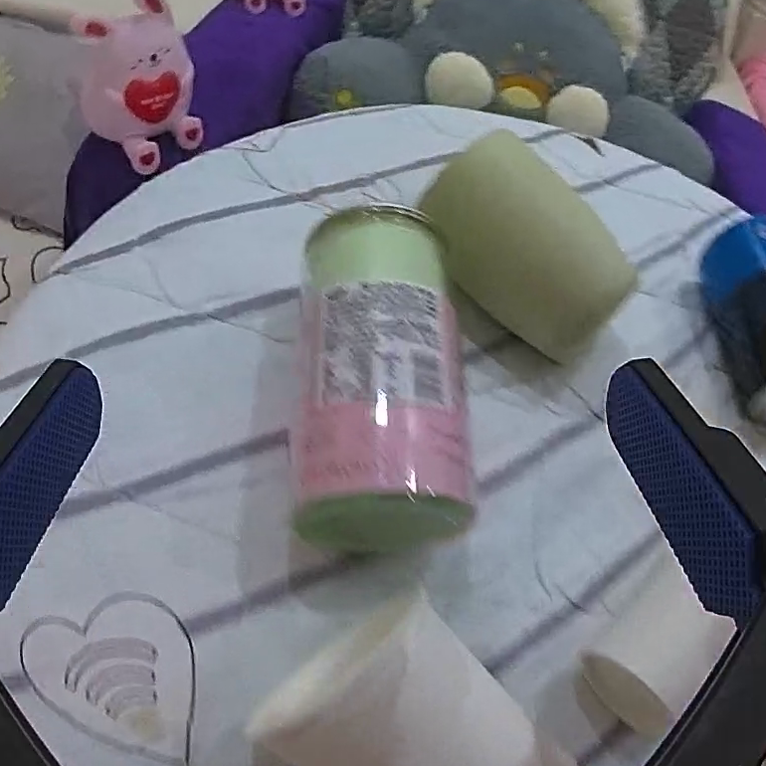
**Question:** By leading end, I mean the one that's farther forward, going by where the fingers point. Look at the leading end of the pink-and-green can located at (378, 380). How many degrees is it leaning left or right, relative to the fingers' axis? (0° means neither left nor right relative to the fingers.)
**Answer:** 1 degree left.

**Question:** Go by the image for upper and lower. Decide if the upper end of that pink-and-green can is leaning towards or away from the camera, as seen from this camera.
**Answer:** Away.

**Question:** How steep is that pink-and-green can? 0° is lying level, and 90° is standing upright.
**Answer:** 1 degree.

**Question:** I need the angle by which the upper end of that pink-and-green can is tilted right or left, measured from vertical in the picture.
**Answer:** 3 degrees left.

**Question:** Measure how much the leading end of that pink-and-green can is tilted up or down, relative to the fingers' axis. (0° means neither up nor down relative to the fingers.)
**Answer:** 27 degrees up.

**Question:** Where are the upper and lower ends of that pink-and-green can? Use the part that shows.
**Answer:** (367, 205) and (388, 553)

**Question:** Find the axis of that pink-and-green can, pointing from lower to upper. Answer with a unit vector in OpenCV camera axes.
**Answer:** [-0.06, -0.87, 0.49]

